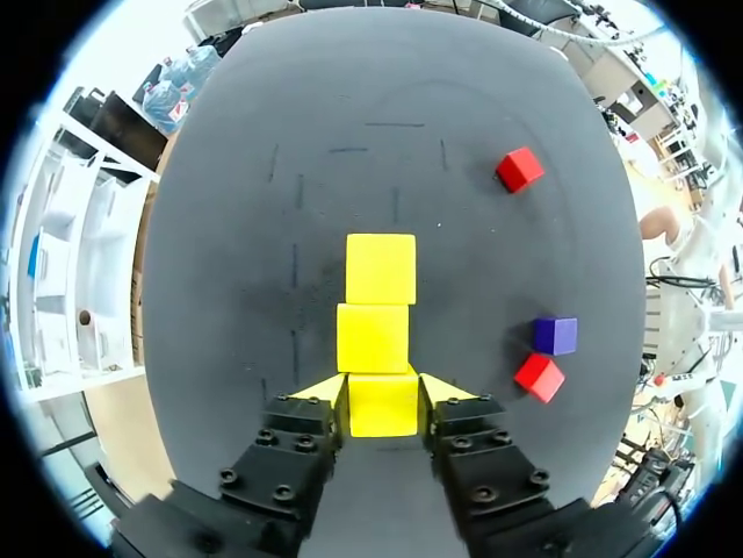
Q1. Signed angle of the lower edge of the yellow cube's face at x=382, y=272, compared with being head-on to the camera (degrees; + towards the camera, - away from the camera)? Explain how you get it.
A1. Normal (right, down, forward): (-0.02, -0.09, -1.00)
Result: 7

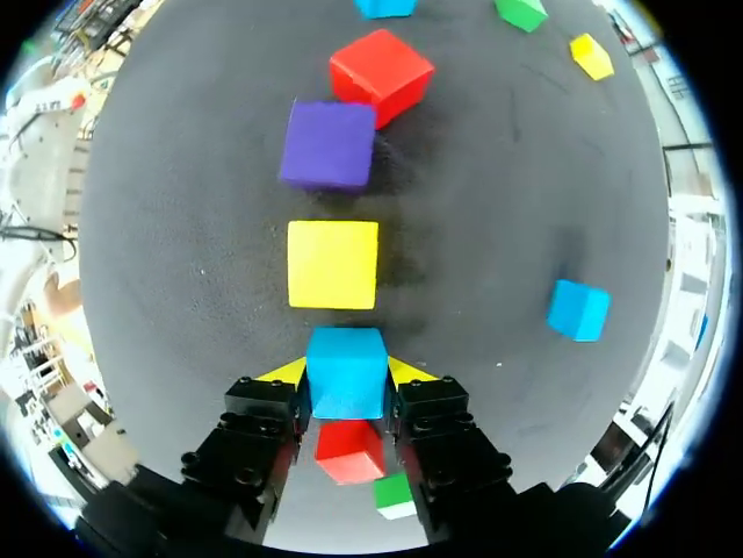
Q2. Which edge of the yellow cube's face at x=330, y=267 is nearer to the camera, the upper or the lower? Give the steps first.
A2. Normal (right, down, forward): (0.06, 0.22, -0.97)
Result: upper

